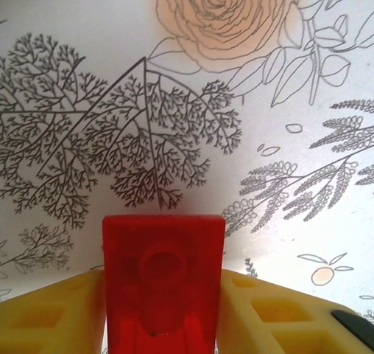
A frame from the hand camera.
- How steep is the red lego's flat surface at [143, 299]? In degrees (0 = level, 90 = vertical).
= 4 deg.
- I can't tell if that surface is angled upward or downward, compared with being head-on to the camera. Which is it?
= Down.
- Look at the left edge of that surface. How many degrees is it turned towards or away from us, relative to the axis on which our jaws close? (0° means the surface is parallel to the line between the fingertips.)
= 0 deg.
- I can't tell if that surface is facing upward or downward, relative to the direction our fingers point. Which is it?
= Up.
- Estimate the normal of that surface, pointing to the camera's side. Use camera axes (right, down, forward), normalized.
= [0.10, 0.22, -0.97]
